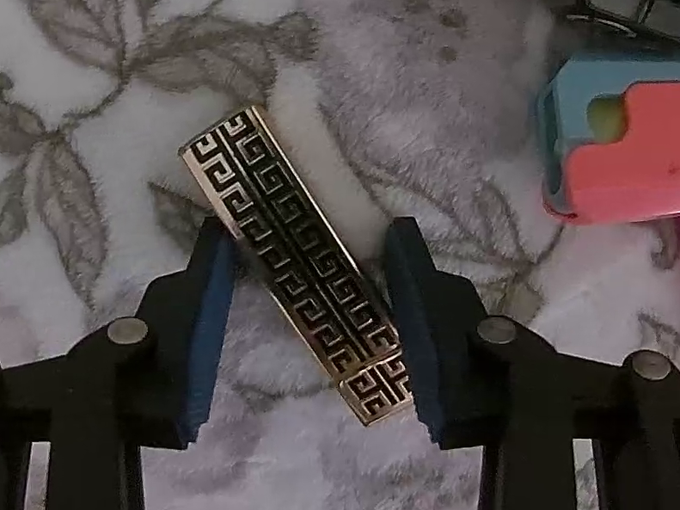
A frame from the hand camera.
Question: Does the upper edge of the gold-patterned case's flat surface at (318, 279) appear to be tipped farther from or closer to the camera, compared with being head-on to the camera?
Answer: Closer to the camera.

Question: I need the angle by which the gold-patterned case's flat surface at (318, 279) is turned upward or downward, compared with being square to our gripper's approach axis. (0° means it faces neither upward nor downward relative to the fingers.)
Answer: Upward by 20 degrees.

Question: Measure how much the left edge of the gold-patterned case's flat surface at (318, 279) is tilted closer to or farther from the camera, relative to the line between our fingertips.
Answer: Closer to the camera by 2 degrees.

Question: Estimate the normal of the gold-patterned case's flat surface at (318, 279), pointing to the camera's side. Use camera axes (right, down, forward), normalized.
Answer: [0.11, 0.21, -0.97]

